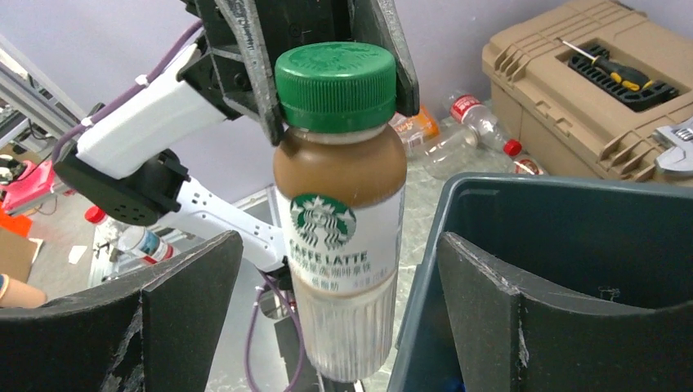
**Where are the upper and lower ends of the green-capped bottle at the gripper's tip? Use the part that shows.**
(333, 42) and (346, 381)

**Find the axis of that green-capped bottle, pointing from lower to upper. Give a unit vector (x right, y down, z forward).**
(-0.03, -0.90, -0.43)

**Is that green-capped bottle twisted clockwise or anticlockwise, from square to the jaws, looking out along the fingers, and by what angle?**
Anticlockwise by 1 degree

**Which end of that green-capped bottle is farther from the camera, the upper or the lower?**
Lower

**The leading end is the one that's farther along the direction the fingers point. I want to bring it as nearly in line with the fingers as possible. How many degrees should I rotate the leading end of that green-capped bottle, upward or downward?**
Turn it down by 66 degrees

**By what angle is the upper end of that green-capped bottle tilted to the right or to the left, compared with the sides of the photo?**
Left by 2 degrees

